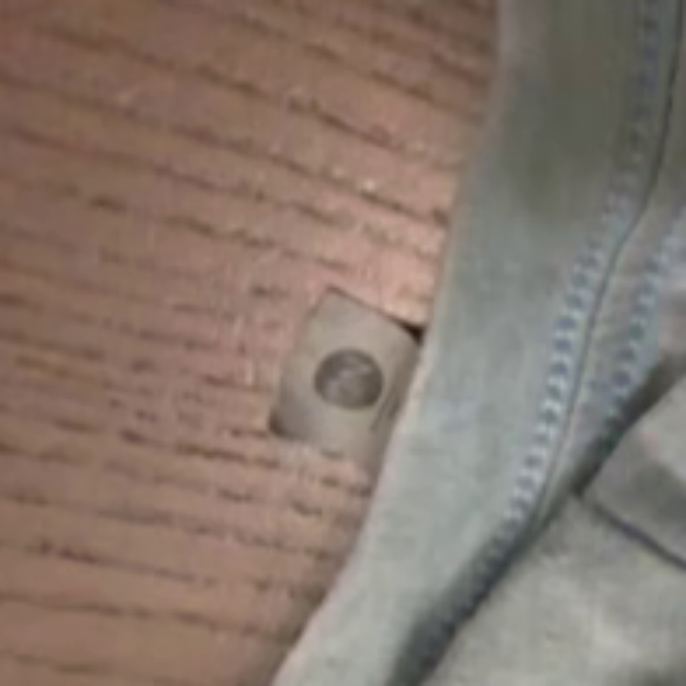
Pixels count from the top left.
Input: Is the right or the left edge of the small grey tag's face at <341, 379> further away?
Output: the left edge
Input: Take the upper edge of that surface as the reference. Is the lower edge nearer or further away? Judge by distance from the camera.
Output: further away
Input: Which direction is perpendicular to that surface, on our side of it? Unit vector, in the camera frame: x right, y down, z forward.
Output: x=-0.23, y=0.39, z=-0.89
